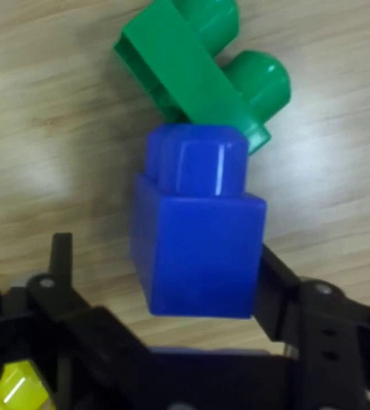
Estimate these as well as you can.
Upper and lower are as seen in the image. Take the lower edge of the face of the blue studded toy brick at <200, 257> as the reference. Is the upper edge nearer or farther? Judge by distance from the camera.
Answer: Nearer.
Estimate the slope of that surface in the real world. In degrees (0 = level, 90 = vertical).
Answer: 1 degree.
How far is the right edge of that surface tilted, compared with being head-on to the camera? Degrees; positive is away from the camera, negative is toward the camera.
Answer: 15
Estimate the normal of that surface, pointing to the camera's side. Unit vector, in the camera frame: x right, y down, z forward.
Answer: [0.21, 0.24, -0.95]
